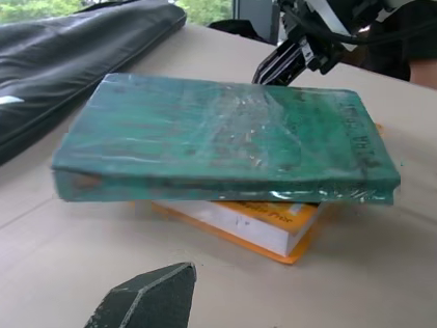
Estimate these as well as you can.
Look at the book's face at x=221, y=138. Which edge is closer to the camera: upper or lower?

lower

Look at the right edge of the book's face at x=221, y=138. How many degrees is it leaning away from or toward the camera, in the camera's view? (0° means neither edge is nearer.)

away by 1 degree

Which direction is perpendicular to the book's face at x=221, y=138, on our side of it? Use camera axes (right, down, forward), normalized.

[0.00, -0.85, -0.53]

